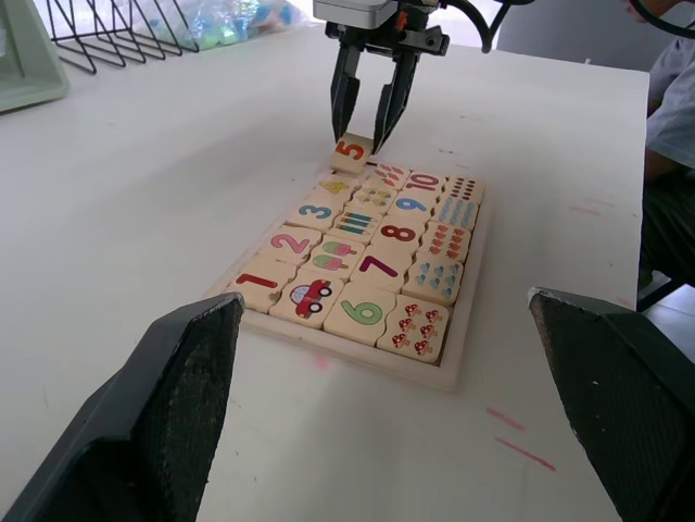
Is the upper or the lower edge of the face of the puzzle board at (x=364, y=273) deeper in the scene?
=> Upper
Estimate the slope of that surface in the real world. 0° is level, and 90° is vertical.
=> 0°
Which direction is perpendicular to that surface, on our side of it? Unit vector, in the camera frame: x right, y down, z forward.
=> (0.05, -0.79, -0.62)
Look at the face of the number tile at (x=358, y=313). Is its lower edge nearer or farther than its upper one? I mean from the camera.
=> Nearer
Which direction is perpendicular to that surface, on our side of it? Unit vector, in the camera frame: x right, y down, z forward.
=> (0.06, -0.77, -0.63)
